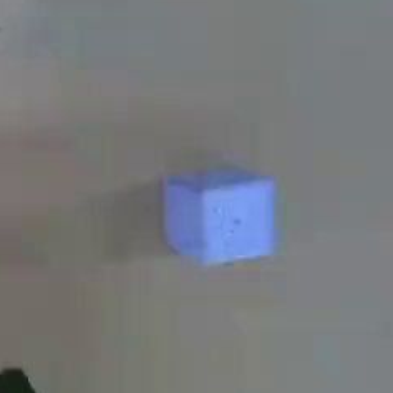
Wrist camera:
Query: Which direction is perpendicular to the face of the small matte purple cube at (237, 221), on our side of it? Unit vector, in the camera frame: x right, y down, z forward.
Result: [0.47, 0.18, -0.86]
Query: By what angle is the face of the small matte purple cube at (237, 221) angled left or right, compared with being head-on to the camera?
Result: 32° right
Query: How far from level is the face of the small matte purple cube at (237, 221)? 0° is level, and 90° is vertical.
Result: 2°
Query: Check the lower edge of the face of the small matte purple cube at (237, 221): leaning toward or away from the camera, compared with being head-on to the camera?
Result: Away
